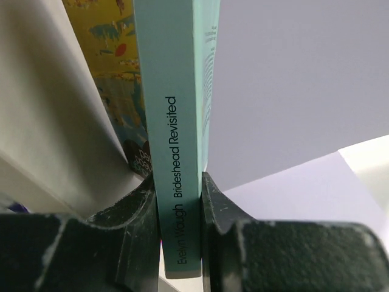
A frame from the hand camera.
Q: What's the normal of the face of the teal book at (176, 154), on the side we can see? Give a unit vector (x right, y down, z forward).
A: (0.04, 0.44, -0.90)
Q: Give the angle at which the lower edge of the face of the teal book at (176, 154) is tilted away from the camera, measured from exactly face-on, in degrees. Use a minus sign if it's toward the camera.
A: 28
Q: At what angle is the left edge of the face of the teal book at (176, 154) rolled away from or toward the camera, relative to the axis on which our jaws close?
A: toward by 3°
